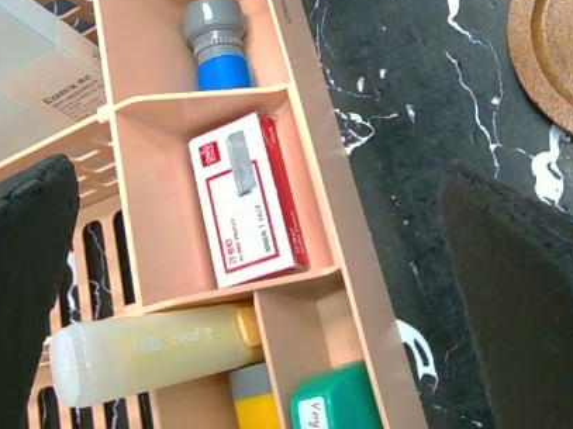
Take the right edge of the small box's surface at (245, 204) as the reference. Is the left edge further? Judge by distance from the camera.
yes

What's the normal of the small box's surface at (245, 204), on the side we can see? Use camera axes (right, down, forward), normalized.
x=-0.43, y=-0.08, z=-0.90

